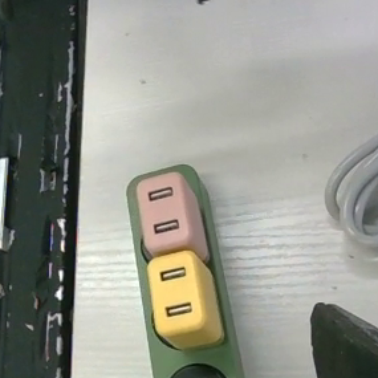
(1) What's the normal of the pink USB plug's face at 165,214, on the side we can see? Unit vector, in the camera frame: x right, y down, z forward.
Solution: (-0.24, -0.37, -0.90)
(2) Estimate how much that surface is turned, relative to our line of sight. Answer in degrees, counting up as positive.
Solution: 20
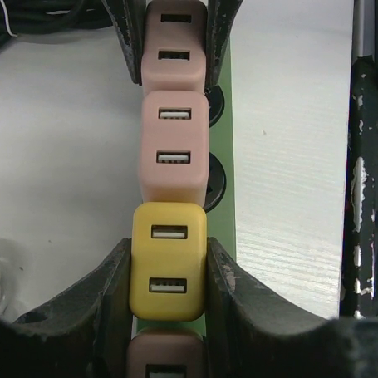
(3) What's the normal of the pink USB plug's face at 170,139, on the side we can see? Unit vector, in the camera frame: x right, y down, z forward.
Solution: (0.06, -0.33, -0.94)
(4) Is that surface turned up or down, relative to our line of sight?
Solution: Up.
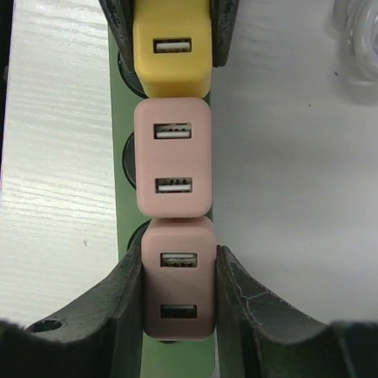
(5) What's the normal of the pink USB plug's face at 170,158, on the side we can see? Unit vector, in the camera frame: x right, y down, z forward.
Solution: (0.00, 0.06, -1.00)
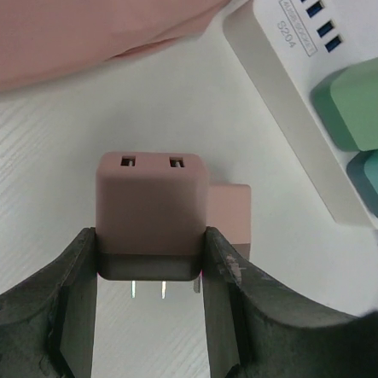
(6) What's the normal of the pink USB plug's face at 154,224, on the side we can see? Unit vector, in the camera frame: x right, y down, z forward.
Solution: (0.12, 0.24, -0.96)
